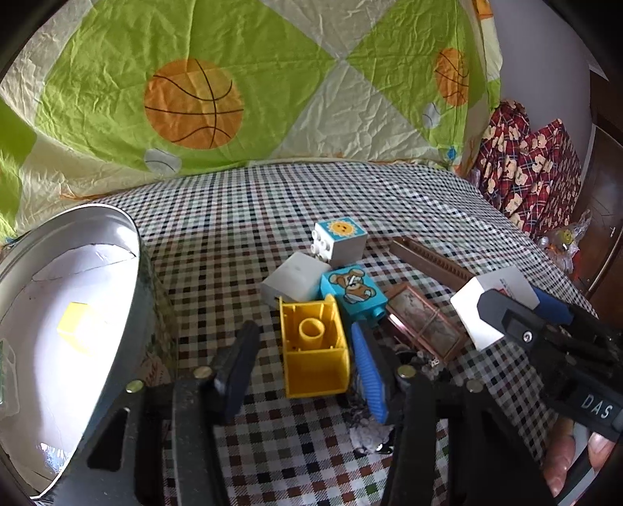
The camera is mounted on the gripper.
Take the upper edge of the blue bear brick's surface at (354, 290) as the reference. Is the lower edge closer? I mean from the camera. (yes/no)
yes
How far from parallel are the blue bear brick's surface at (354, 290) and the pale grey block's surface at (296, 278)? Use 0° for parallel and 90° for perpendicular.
3°
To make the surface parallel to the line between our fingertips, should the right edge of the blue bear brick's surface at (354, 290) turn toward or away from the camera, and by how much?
turn it 4° toward the camera
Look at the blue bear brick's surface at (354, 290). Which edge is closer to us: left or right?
left
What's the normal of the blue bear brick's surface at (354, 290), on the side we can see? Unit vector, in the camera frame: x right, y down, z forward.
[0.10, -0.77, -0.63]
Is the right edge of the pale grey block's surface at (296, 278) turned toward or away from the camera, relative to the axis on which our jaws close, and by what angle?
1° away
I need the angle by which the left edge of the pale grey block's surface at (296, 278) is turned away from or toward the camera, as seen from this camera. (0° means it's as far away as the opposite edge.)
1° toward
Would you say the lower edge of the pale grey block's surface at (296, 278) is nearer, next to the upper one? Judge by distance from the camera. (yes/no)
yes
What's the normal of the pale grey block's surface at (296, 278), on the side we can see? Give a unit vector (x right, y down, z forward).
[0.06, -0.79, -0.61]
